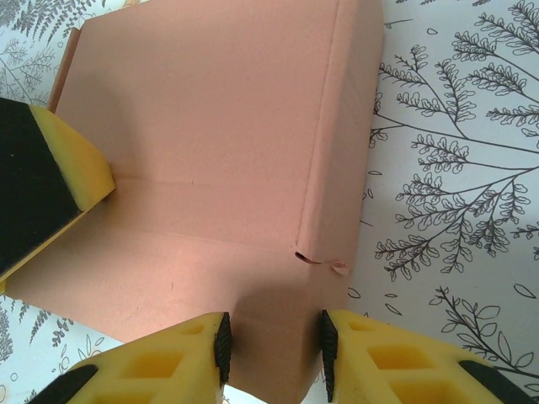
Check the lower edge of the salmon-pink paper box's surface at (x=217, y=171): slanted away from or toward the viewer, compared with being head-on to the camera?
toward the viewer

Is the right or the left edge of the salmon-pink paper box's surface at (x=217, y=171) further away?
the left edge

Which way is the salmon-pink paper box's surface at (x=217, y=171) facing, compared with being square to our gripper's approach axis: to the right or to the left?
to the left

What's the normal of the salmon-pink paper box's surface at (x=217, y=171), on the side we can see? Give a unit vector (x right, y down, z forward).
[-0.47, -0.19, -0.86]

